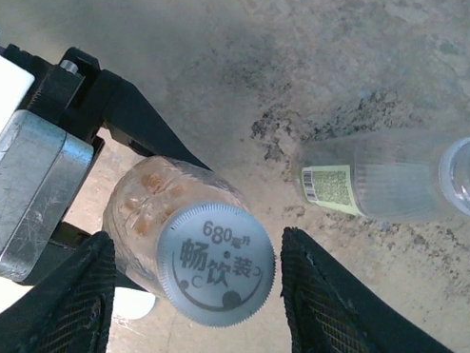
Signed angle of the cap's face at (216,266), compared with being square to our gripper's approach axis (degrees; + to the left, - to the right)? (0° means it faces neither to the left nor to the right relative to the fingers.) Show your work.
Normal (right, down, forward): [0.23, 0.00, -0.97]
Fingers: [-0.08, -0.59, 0.81]
Result: -10
